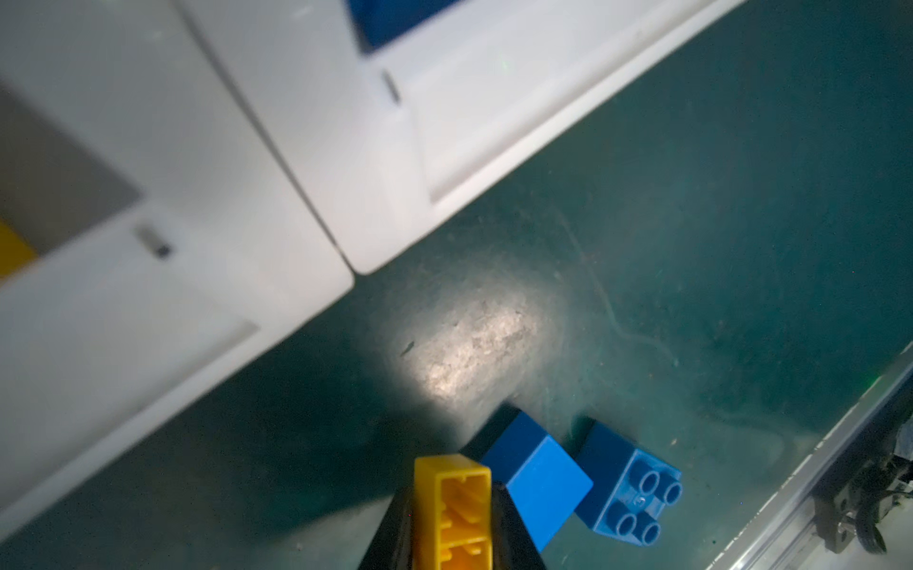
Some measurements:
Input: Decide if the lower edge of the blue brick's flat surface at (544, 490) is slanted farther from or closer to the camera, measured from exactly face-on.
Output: farther
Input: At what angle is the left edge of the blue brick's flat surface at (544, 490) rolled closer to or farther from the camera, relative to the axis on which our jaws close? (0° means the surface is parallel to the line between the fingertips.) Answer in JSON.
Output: {"direction": "closer", "degrees": 20}
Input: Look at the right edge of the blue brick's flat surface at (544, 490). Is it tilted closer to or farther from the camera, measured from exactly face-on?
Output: farther
